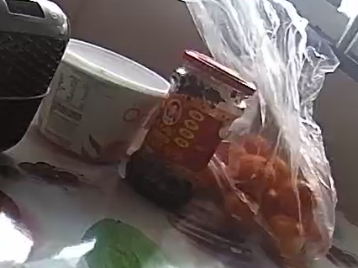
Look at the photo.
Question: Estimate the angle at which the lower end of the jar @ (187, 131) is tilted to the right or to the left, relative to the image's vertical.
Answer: 25° left

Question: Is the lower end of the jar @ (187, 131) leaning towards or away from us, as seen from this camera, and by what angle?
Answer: 13° away

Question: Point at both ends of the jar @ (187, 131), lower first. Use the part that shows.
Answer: (155, 203) and (219, 61)

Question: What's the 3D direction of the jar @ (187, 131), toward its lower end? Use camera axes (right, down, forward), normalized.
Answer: x=-0.40, y=0.88, z=0.23

